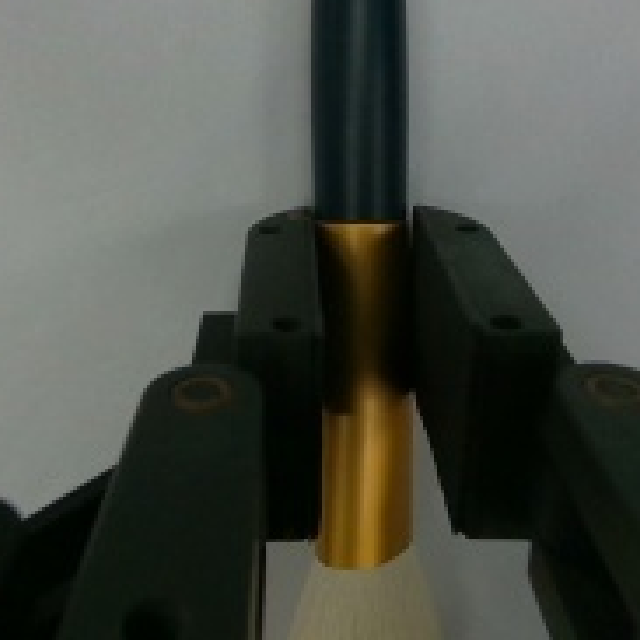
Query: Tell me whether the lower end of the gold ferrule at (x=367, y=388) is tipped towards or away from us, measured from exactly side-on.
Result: away
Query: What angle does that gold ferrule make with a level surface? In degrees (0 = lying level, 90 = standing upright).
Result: 2 deg
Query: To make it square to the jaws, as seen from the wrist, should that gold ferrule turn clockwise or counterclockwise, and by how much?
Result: 0 deg
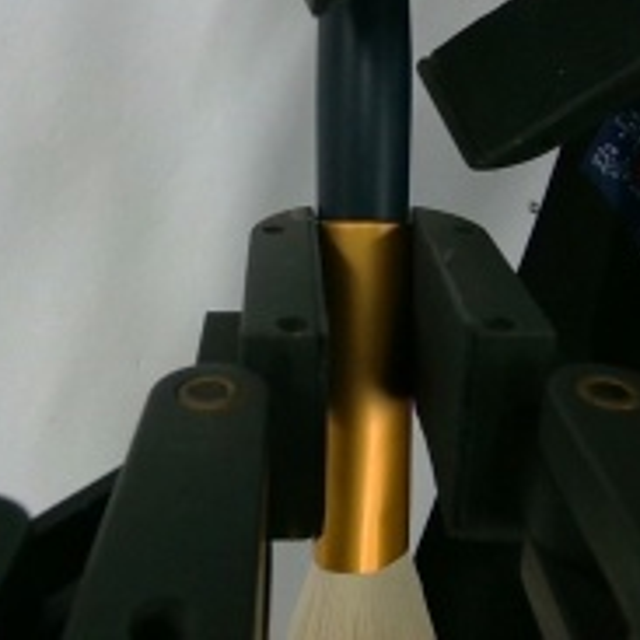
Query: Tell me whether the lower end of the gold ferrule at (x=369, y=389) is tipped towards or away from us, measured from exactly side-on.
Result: away
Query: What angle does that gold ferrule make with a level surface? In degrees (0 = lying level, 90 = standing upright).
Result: 15 deg
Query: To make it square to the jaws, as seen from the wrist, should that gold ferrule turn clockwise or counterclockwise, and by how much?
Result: turn it CW by 2 deg
